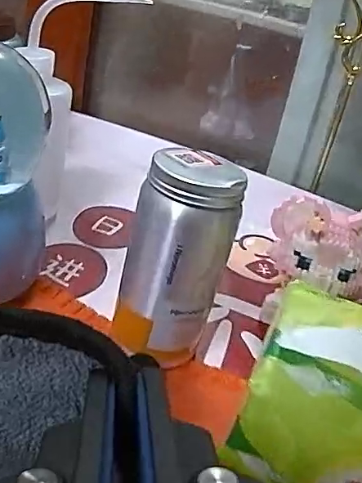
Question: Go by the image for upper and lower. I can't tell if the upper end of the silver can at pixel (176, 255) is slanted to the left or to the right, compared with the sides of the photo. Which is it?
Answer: right

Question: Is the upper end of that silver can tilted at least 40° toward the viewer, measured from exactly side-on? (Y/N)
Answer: N

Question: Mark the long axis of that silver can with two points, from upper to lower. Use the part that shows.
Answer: (202, 151) and (148, 359)

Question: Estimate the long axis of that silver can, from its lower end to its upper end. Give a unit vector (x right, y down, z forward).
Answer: x=0.23, y=-0.89, z=-0.38

